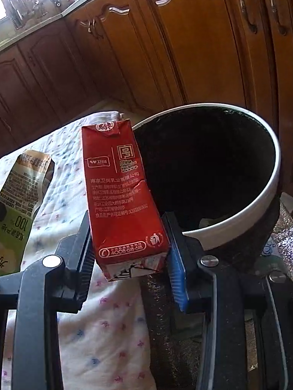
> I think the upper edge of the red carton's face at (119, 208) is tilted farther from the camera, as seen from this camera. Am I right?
Yep
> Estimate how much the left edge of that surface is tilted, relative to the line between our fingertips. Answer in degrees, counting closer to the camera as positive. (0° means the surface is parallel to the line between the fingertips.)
-4
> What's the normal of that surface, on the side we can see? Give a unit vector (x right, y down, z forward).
[0.00, -0.55, -0.84]
